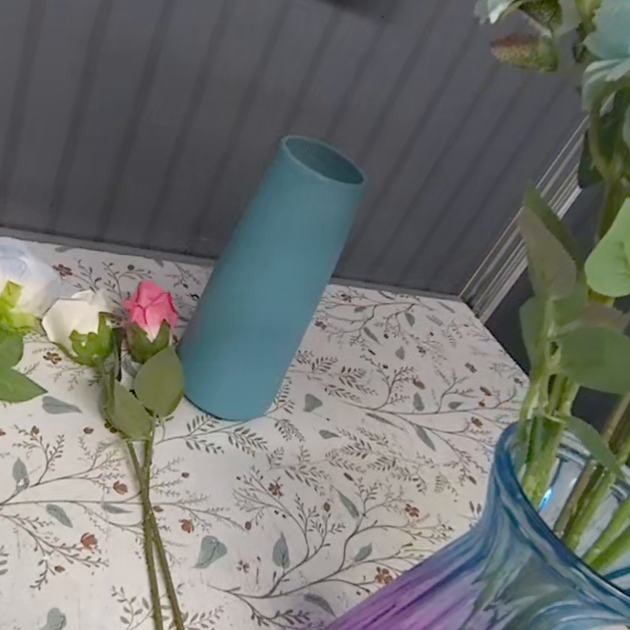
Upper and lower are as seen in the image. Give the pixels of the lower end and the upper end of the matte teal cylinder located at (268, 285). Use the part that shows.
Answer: (209, 413) and (332, 147)
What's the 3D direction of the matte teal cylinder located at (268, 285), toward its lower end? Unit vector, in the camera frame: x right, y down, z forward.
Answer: x=-0.44, y=0.80, z=0.42
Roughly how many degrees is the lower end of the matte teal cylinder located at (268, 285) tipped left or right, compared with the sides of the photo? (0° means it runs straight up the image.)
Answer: 25 degrees left.
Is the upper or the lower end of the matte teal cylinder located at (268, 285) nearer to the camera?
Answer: Upper.
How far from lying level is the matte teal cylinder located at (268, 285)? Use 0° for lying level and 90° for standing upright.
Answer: 87 degrees.
